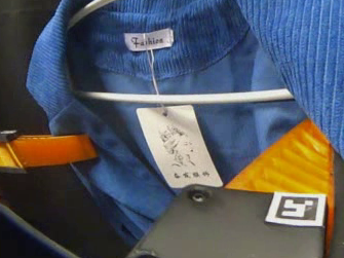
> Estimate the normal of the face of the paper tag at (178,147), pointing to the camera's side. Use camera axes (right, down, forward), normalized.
[-0.48, 0.13, -0.87]
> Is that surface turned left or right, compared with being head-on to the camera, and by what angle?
28° left
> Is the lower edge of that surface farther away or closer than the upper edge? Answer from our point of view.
Farther away
